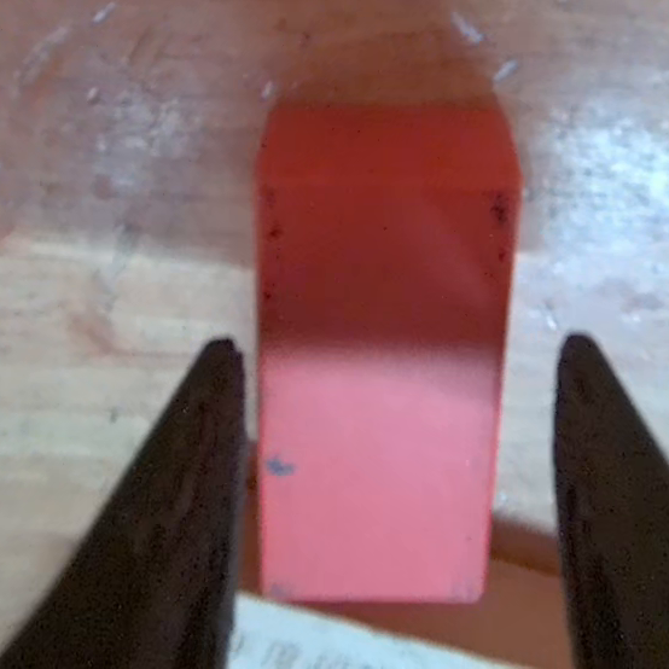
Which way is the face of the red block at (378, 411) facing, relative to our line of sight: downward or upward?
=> Downward
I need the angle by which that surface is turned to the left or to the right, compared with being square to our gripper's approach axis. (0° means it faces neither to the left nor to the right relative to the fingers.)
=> 2 deg to the right
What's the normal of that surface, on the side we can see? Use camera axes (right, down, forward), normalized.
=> [-0.03, 0.63, -0.78]
